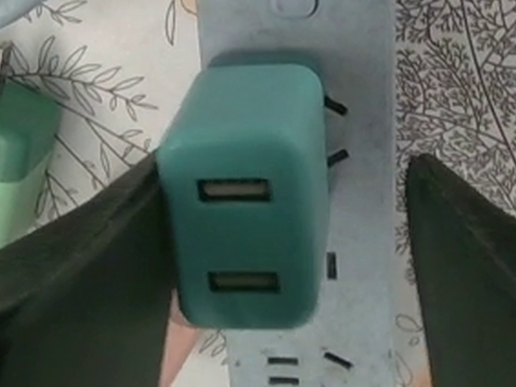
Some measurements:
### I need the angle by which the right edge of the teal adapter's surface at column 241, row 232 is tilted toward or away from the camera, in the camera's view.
8 degrees toward the camera

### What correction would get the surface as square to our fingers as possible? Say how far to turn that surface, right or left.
turn it 3 degrees right

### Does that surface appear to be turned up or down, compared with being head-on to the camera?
down

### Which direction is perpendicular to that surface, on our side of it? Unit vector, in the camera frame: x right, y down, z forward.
[-0.10, 0.46, -0.88]

